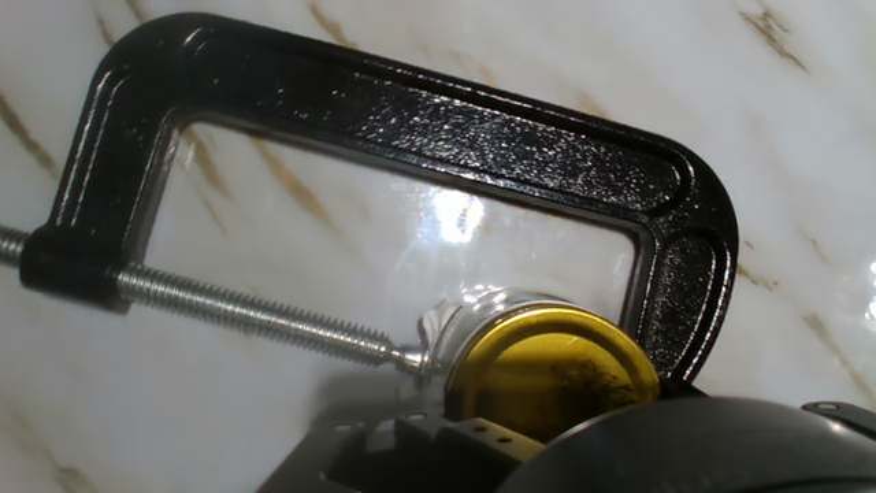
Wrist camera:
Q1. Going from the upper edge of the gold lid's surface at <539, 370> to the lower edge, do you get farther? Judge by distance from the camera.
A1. Yes

